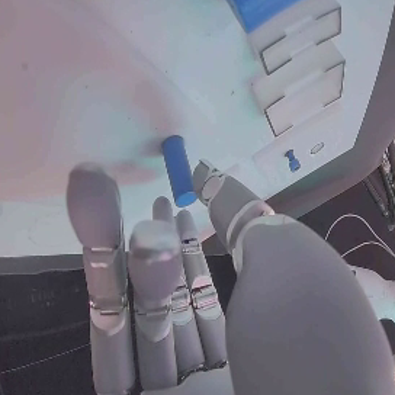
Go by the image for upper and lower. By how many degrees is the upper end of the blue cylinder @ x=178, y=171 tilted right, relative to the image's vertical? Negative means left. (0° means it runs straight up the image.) -12
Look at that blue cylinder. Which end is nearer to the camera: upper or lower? Lower.
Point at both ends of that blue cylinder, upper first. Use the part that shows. x=171, y=136 and x=186, y=205
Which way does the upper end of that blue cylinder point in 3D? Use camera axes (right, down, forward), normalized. [-0.27, -0.86, 0.44]
